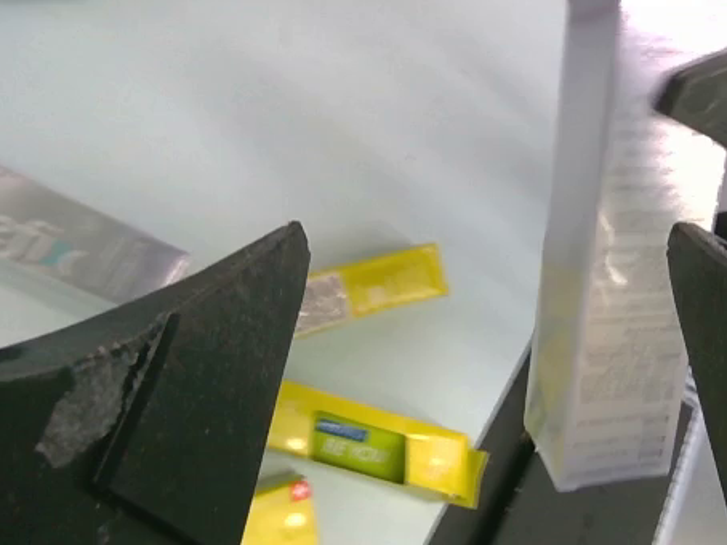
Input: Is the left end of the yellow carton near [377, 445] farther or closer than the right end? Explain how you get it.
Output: Ends: left [269, 414]; right [484, 475]
Axis, right to left (right, down, forward): [-0.93, -0.35, -0.15]
Result: closer
